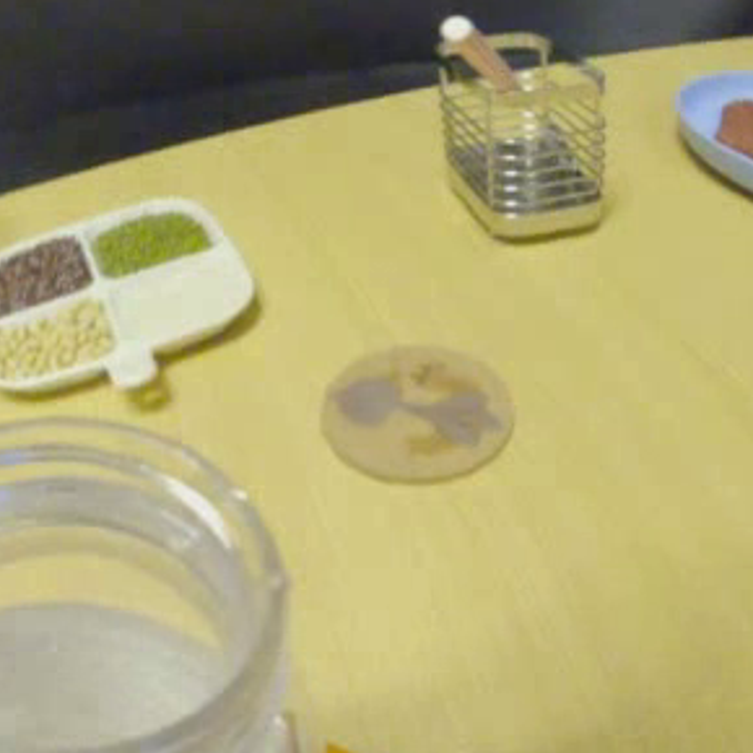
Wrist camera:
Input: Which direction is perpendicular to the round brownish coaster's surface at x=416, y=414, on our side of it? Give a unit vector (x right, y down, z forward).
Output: [-0.06, -0.70, -0.71]
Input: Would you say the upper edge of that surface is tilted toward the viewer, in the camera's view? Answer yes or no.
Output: no
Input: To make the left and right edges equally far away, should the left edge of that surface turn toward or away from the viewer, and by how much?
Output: turn it 2° toward the viewer
